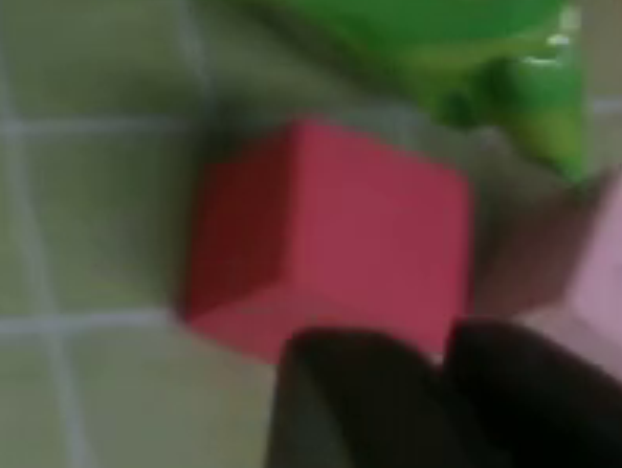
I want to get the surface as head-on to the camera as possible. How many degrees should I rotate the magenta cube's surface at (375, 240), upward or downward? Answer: turn it 17° down
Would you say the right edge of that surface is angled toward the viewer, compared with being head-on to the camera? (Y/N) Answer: N
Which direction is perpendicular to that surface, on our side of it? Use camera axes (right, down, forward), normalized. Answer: x=0.57, y=-0.24, z=-0.78
